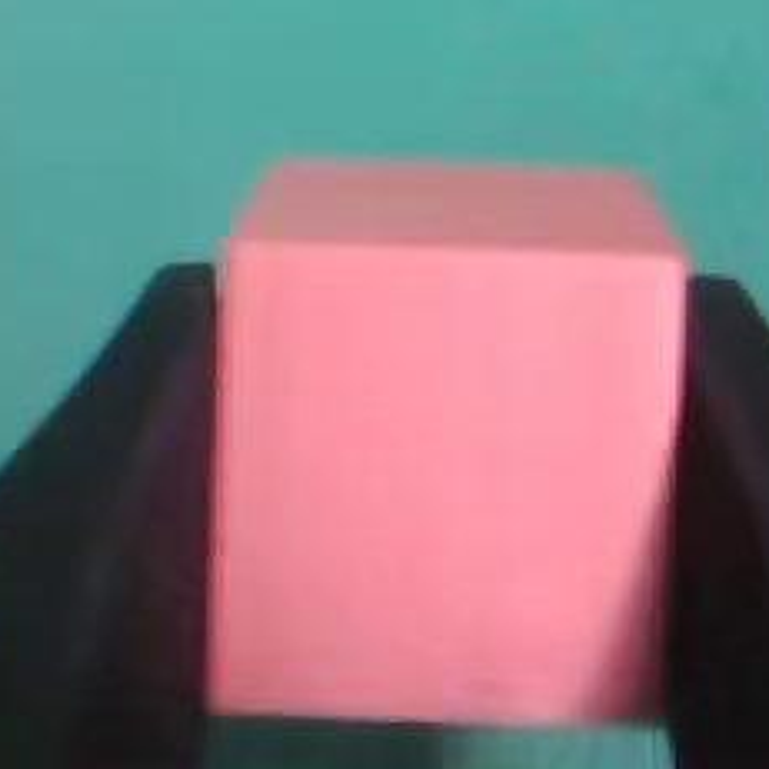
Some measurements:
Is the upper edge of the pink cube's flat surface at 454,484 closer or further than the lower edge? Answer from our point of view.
closer
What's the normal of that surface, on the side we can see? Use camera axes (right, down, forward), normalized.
[-0.04, 0.29, -0.96]
